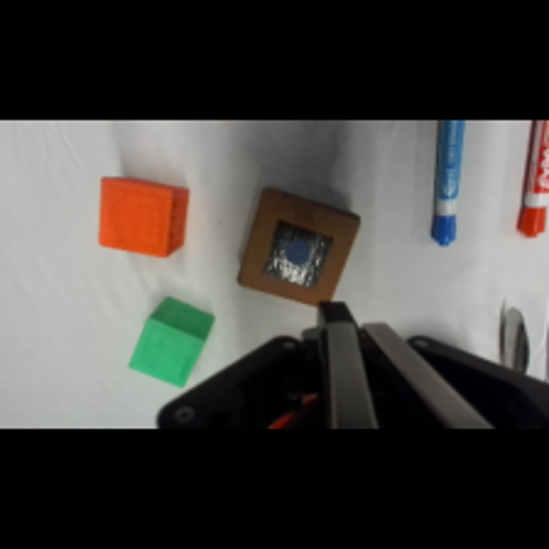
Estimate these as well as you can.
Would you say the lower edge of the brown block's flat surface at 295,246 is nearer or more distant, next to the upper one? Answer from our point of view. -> more distant
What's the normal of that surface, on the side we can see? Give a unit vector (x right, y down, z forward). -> (0.00, 0.27, -0.96)
